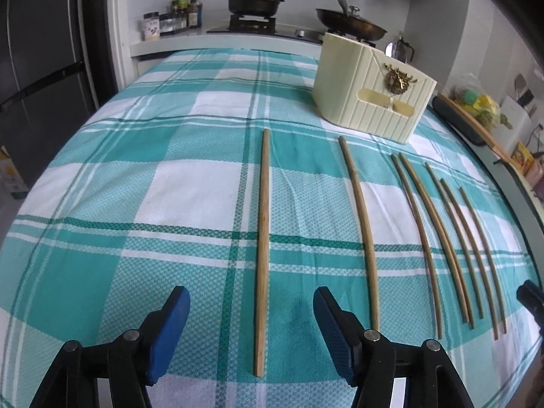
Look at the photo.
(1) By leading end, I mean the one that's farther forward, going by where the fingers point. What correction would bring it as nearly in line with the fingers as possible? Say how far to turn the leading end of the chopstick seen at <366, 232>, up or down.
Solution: Turn it 40 deg down
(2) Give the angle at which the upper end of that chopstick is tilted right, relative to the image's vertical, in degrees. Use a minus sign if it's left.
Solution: -10
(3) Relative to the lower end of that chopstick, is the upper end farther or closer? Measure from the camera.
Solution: Farther
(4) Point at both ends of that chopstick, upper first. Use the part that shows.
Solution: <341, 135> and <375, 330>
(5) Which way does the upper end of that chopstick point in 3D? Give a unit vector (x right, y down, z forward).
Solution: [0.09, -0.74, 0.67]
